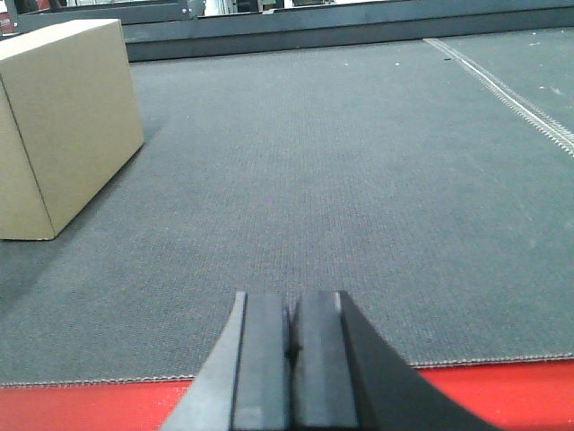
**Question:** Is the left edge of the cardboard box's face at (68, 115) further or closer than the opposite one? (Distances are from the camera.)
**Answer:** closer

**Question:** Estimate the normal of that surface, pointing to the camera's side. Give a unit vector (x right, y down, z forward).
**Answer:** [1.00, 0.02, -0.09]

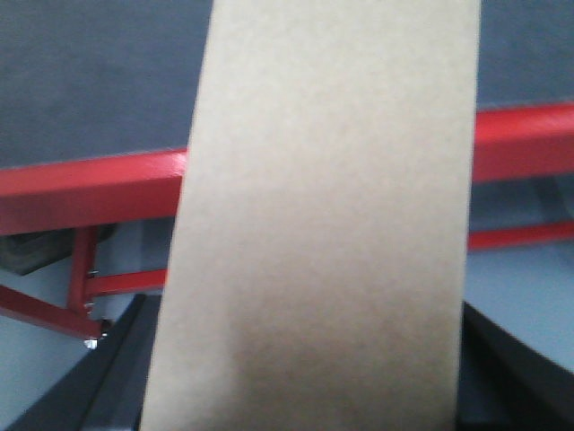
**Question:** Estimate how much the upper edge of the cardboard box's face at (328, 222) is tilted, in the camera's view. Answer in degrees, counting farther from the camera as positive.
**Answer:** 8

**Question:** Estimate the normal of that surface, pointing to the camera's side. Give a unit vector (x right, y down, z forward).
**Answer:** [-0.10, -0.16, -0.98]

